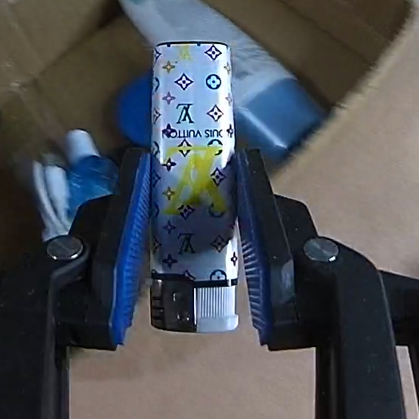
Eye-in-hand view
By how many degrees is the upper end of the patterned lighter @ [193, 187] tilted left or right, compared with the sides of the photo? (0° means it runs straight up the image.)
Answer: 0°
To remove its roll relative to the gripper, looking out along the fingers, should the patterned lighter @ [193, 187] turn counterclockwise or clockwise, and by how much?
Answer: turn it clockwise by 1°
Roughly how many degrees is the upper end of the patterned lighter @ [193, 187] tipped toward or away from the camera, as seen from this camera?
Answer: away from the camera by 3°
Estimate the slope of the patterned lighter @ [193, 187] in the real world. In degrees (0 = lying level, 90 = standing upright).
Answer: 15°
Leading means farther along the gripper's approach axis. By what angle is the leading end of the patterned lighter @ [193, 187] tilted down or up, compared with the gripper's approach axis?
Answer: up by 54°
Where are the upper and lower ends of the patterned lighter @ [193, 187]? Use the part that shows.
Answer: [192, 42] and [194, 331]
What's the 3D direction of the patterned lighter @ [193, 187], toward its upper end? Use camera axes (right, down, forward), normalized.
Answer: x=-0.01, y=-1.00, z=0.01
